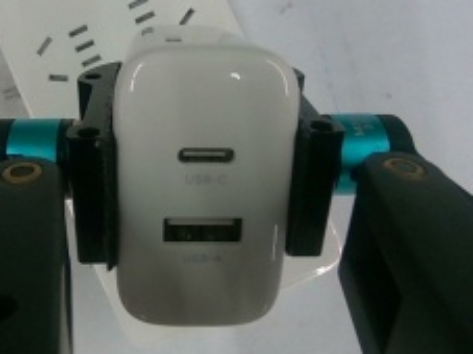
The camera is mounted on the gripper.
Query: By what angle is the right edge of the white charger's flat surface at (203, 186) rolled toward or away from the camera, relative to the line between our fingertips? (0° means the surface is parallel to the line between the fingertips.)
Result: toward by 1 degree
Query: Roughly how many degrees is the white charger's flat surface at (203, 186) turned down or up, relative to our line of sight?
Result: down by 21 degrees
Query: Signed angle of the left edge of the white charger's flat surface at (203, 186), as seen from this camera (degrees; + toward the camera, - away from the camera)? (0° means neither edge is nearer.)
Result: 6
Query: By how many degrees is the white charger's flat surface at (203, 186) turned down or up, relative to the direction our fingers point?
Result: up by 5 degrees
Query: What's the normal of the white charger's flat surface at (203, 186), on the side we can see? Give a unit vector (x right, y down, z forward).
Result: (0.17, 0.33, -0.93)
